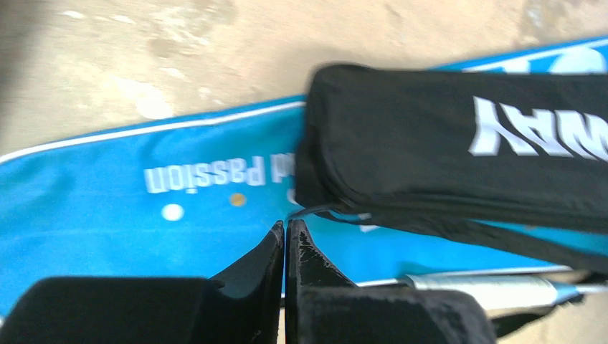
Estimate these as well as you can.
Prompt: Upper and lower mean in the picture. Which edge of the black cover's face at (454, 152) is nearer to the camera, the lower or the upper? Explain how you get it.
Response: Normal (right, down, forward): (0.14, -0.35, -0.93)
Result: lower

